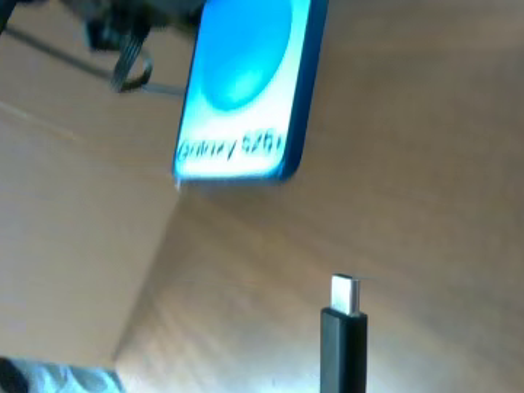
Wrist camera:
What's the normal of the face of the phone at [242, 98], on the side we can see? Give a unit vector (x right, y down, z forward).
(-0.70, -0.25, -0.67)

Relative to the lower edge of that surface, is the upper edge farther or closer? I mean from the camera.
Farther.

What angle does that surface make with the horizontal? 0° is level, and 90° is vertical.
13°.

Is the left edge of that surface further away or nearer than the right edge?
Further away.

